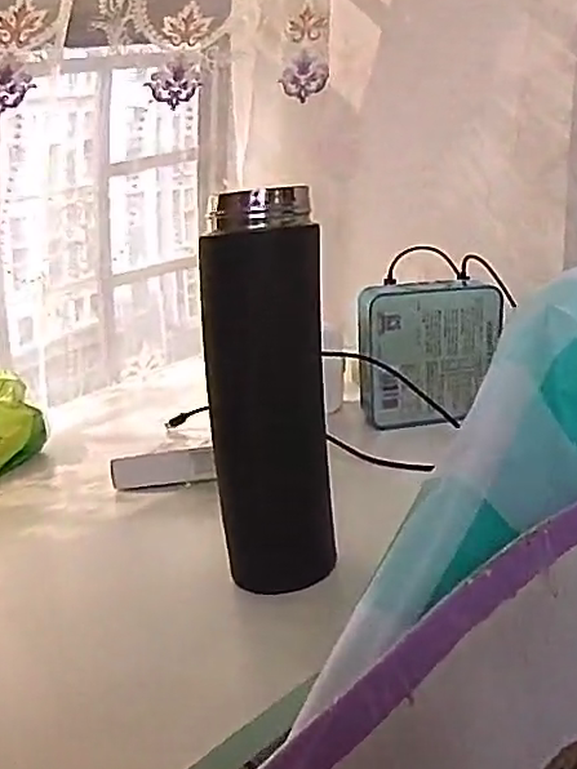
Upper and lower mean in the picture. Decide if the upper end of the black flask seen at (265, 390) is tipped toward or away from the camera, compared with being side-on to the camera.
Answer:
Toward.
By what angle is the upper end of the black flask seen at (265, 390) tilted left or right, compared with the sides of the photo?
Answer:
Left by 3 deg.
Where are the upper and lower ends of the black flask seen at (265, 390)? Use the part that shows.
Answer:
(262, 188) and (286, 592)
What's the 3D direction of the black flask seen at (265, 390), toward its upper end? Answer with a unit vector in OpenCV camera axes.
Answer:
[-0.08, -0.97, -0.21]
